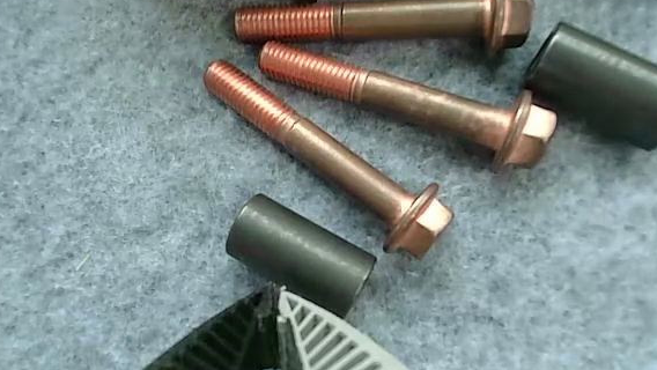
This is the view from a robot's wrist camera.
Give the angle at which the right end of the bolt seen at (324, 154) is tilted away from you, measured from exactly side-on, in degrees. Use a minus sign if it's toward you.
-19
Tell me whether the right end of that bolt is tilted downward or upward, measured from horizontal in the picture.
down
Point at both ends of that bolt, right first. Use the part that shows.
(438, 236) and (206, 69)
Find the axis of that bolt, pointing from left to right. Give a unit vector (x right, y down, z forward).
x=0.78, y=0.57, z=-0.26
